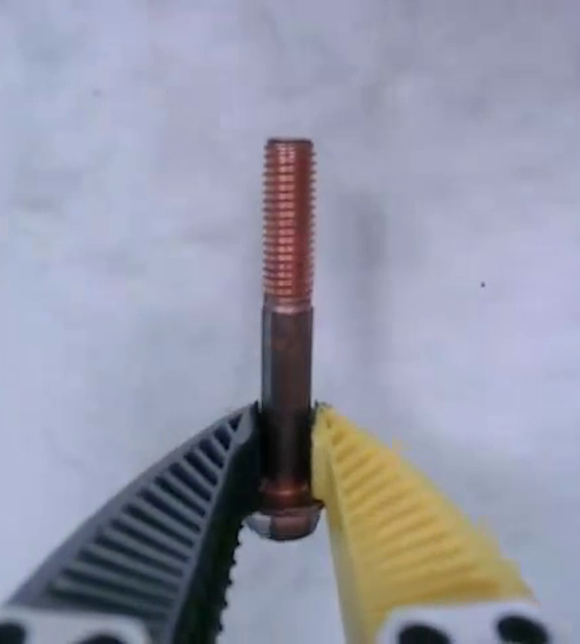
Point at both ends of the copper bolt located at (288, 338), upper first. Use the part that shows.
(289, 139) and (286, 540)
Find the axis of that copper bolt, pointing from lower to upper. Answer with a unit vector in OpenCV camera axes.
[0.01, -0.98, -0.21]
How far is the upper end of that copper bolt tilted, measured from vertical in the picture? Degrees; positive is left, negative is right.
0
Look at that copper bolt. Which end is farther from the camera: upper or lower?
Lower
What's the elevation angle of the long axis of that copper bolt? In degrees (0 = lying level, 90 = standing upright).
10°
